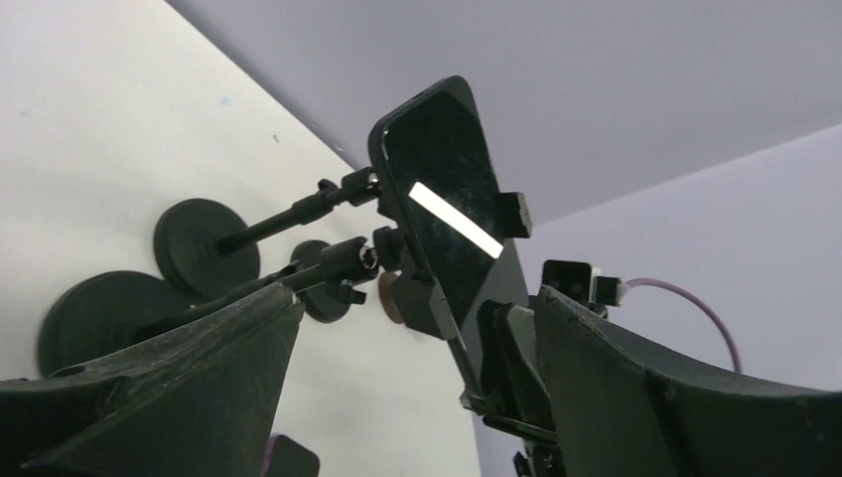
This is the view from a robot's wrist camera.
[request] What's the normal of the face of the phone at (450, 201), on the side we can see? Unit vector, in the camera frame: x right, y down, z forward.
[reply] x=0.70, y=0.02, z=-0.72
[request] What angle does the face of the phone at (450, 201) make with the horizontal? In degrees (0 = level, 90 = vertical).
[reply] 31°.
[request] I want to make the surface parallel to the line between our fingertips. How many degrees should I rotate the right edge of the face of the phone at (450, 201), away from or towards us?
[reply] Turn it towards us by 46°.
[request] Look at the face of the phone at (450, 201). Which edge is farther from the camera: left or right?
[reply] The right edge.
